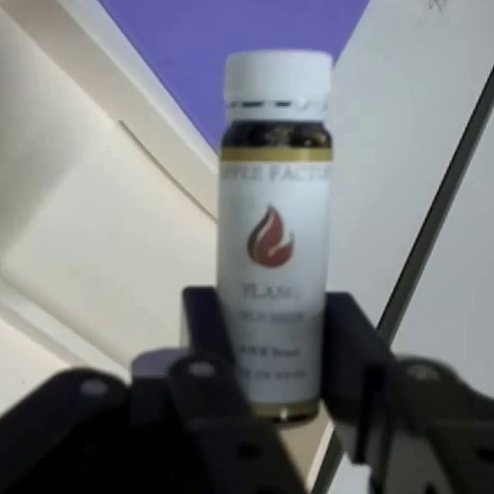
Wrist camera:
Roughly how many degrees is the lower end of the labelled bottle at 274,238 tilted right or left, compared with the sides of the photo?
1 degree right
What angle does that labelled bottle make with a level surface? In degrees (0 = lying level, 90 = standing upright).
1 degree
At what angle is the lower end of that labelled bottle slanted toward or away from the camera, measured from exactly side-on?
4 degrees away
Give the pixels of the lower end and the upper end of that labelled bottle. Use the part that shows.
279,424 and 269,50
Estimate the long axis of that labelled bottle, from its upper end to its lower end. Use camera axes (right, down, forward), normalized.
x=0.03, y=1.00, z=0.08
